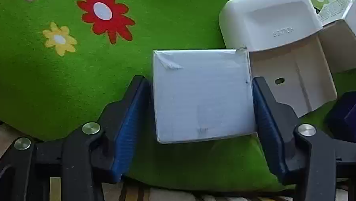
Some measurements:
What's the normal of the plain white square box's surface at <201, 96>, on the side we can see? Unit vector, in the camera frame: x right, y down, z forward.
[0.10, -0.04, -0.99]
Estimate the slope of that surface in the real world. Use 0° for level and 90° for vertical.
5 degrees
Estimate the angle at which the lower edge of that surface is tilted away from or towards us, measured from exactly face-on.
3 degrees towards us
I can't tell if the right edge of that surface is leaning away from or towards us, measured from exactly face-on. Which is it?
away from us
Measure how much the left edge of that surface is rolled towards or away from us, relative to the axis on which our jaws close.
9 degrees towards us
